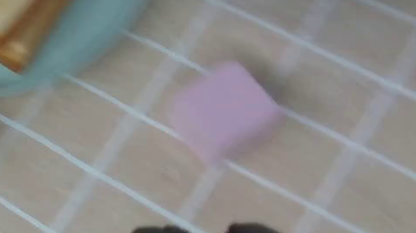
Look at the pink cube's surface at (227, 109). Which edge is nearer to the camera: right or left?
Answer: left
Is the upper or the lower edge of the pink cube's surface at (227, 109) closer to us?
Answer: lower
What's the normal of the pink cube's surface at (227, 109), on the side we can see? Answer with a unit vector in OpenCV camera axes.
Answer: [0.14, -0.37, -0.92]
